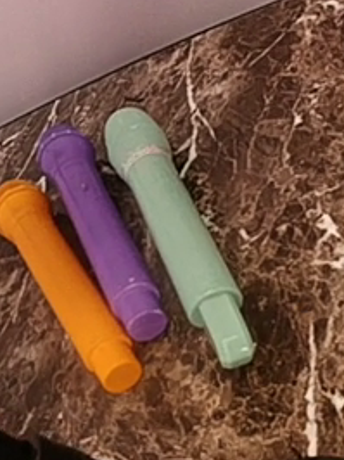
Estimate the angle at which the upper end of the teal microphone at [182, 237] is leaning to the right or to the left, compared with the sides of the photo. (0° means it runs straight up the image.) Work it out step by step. Ends: upper [122, 109]; lower [239, 367]
Result: 24 degrees left
